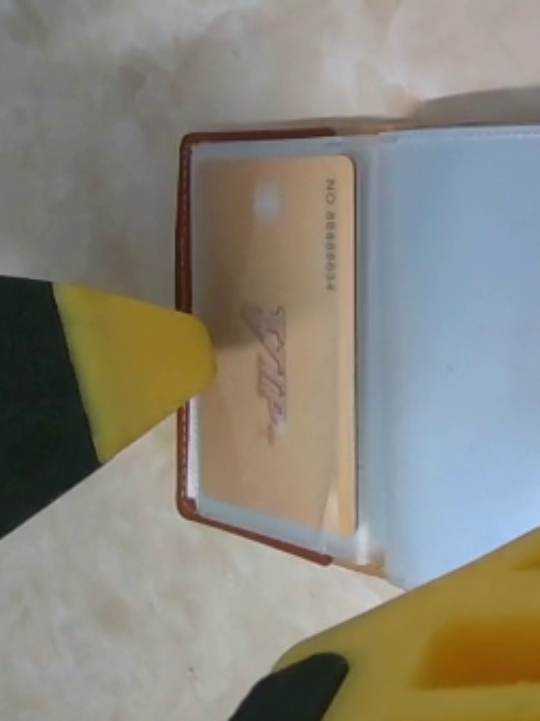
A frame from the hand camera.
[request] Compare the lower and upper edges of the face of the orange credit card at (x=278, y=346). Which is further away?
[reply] the lower edge
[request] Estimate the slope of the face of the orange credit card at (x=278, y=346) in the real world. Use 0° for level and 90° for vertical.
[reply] 4°
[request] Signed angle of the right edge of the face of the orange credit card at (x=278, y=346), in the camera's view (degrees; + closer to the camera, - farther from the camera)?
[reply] 56
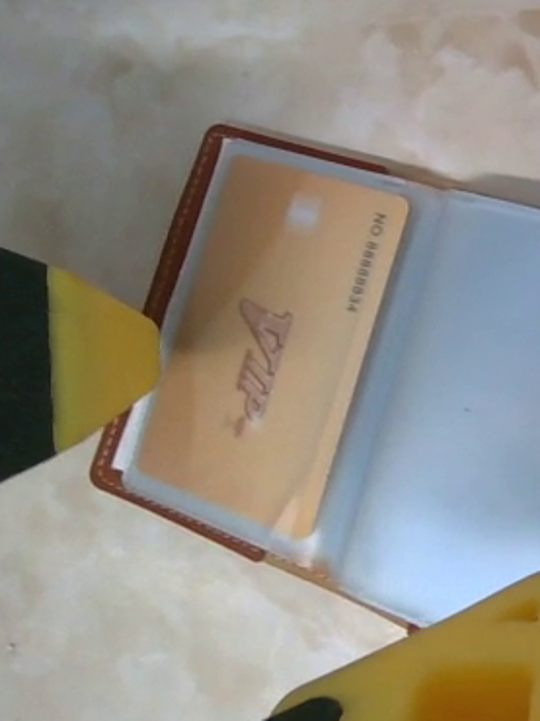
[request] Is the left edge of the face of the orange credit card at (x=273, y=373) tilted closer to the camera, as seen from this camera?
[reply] no
